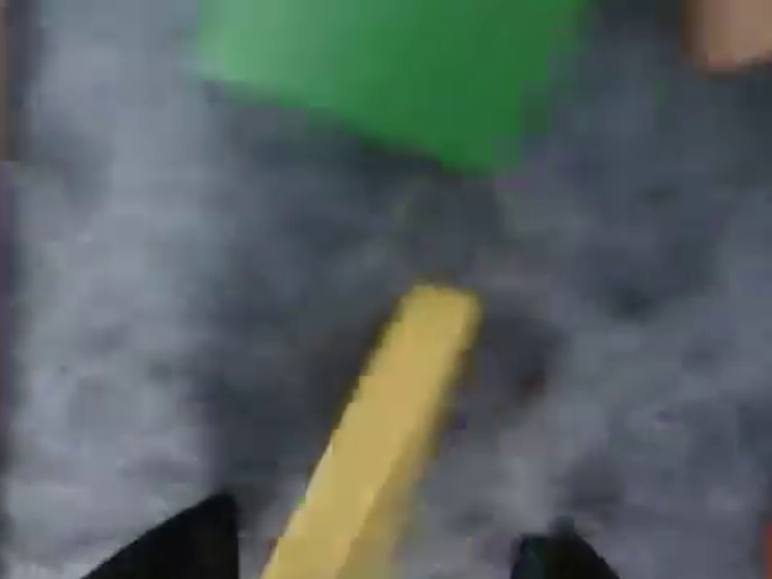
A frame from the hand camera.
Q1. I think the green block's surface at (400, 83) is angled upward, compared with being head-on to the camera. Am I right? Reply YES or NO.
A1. NO

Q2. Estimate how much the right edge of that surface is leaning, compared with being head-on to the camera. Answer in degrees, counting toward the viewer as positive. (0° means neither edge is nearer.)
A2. -3

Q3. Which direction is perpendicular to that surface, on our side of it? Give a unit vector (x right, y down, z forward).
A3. (0.04, 0.41, -0.91)

